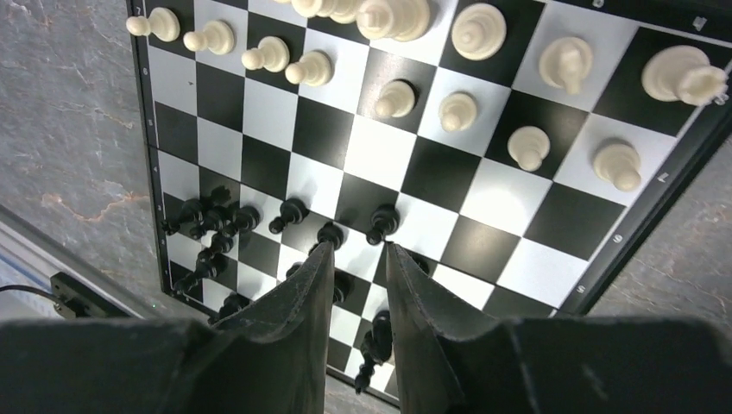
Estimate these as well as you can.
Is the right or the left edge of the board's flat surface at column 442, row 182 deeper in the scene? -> Left
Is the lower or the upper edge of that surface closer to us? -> Upper
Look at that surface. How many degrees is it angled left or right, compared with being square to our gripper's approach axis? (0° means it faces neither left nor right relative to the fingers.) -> Left by 22 degrees
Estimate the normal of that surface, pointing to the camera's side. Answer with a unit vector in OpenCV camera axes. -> x=-0.34, y=0.45, z=-0.83
